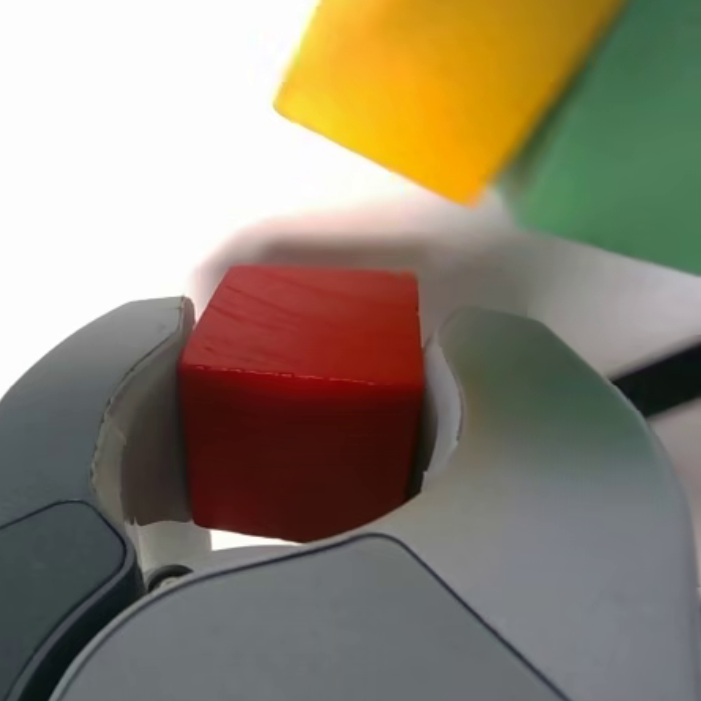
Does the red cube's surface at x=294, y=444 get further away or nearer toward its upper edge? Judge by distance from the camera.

nearer

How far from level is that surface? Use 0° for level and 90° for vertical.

2°

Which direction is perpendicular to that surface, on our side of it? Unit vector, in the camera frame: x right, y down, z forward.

x=-0.04, y=0.52, z=-0.86

